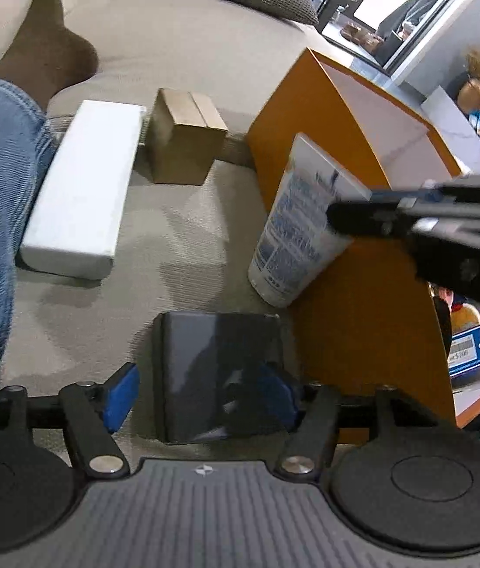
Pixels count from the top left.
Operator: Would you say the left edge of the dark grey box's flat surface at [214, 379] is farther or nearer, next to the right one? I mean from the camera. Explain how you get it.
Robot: Normal (right, down, forward): x=0.43, y=-0.30, z=-0.85
Result: nearer
